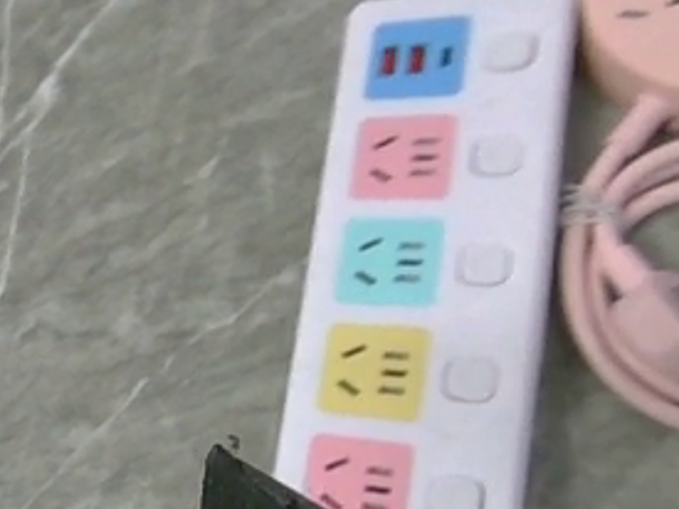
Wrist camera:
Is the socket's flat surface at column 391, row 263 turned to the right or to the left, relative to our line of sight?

to the left

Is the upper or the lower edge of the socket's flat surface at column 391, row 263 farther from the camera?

the upper edge

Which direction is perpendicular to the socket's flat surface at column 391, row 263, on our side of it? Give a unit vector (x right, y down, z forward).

[-0.20, -0.39, -0.90]

